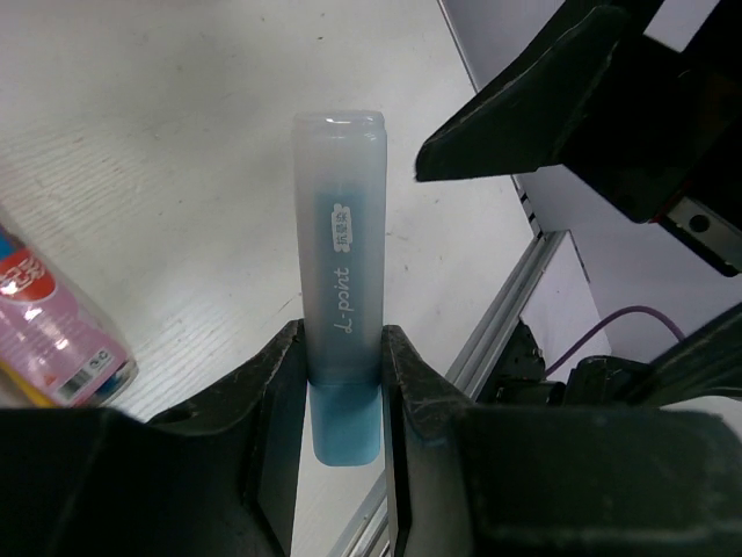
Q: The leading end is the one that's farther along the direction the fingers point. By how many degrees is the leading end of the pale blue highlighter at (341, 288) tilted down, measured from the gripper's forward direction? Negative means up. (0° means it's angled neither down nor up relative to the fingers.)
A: -66
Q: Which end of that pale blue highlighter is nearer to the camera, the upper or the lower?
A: upper
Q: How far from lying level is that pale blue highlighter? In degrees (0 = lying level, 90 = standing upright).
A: 24°
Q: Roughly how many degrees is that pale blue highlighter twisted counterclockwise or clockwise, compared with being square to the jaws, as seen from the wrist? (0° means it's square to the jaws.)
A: 1° counterclockwise
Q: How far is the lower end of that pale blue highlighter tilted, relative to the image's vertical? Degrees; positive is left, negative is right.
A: -3
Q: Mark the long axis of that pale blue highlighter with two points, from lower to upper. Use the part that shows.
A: (349, 466) and (333, 110)
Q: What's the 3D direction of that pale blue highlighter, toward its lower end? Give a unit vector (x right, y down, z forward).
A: x=0.01, y=0.90, z=0.44
